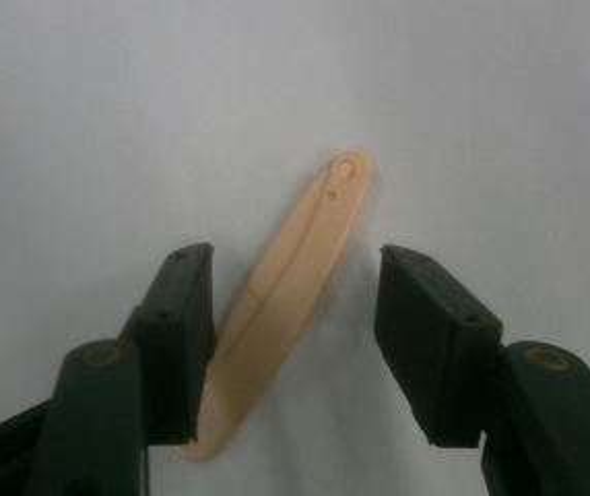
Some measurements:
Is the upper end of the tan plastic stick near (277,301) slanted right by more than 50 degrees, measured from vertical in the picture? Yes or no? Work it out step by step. Ends: upper (358,150); lower (190,461)
Result: no
